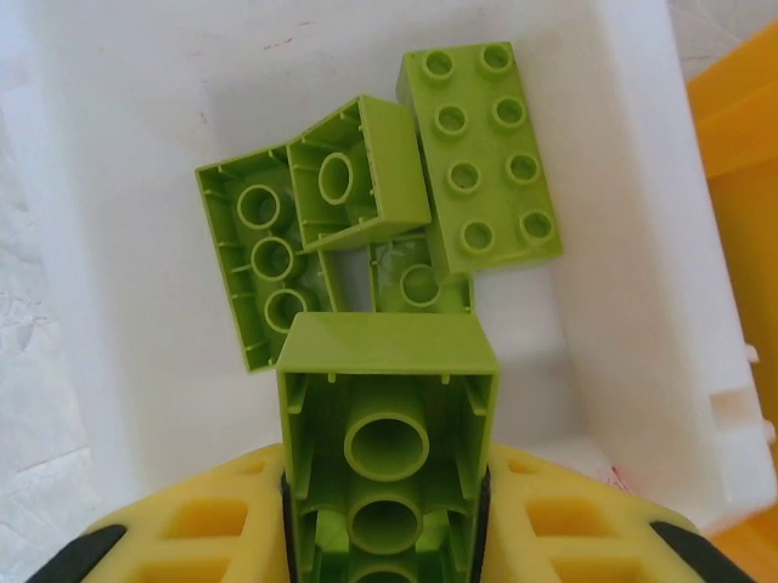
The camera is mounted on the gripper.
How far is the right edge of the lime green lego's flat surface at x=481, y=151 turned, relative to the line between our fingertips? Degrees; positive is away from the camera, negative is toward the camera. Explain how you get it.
Normal (right, down, forward): (0.06, -0.12, -0.99)
Line between the fingertips: (1.00, -0.01, 0.01)
Result: 3
